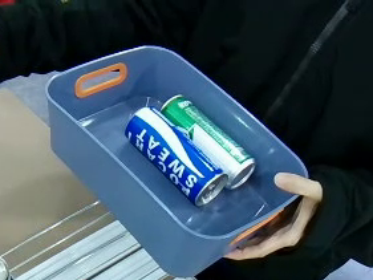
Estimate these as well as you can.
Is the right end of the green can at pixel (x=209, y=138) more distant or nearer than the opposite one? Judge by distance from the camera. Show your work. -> Ends: right (x=250, y=176); left (x=166, y=101)
Axis, left to right (right, down, forward): (0.68, 0.62, -0.40)
Result: nearer
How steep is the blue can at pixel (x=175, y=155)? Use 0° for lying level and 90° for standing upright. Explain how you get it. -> Ends: left (x=132, y=116); right (x=217, y=195)
Axis, right to left (right, down, forward): (-0.67, -0.62, 0.39)
Up: (0.22, -0.72, -0.66)
Result: 2°
